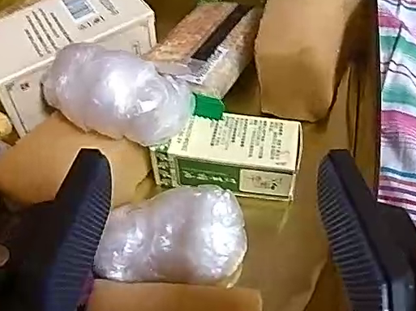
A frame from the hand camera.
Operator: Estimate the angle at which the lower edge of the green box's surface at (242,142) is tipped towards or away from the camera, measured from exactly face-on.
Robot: 36 degrees towards the camera
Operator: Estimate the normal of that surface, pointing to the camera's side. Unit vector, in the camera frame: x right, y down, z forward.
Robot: x=-0.02, y=-0.57, z=-0.82
